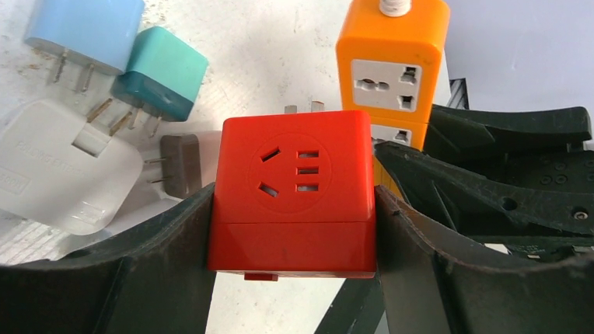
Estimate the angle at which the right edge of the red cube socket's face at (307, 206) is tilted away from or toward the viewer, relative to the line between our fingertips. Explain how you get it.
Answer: Normal (right, down, forward): x=-0.12, y=-0.31, z=-0.94
Line between the fingertips: x=1.00, y=0.01, z=-0.05
Result: 5 deg toward
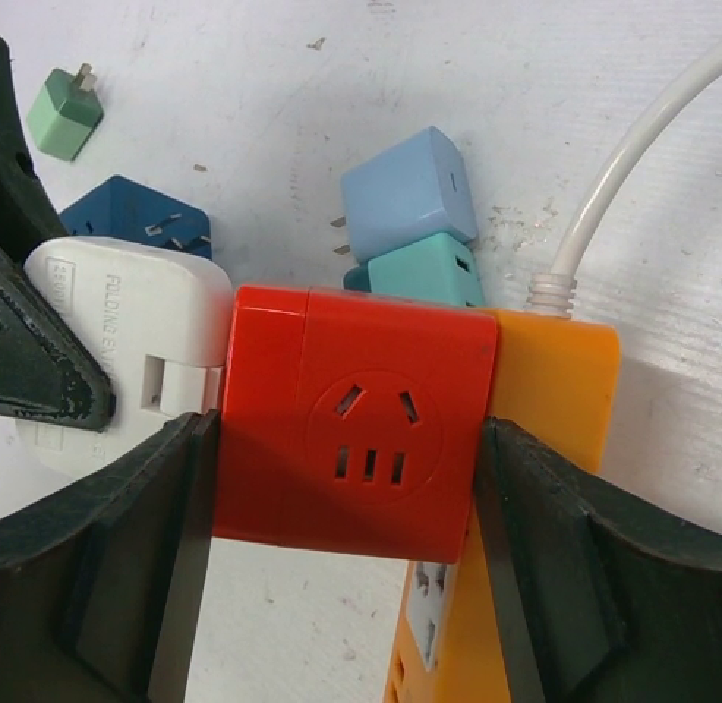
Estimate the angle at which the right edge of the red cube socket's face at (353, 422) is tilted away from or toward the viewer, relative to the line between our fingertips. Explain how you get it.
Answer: Normal (right, down, forward): x=0.03, y=0.04, z=-1.00
Line between the fingertips: x=1.00, y=0.00, z=0.01
Result: 1 deg away
